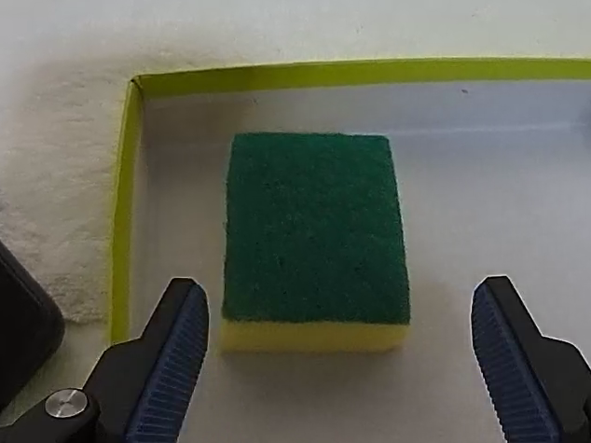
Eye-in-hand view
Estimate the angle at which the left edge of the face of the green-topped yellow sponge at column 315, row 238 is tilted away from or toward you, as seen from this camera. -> toward me by 4°
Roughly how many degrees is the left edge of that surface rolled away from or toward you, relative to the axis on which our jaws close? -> toward me by 5°
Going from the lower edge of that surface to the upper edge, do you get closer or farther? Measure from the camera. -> farther
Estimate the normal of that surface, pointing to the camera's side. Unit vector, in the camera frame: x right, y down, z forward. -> (0.04, -0.44, -0.90)
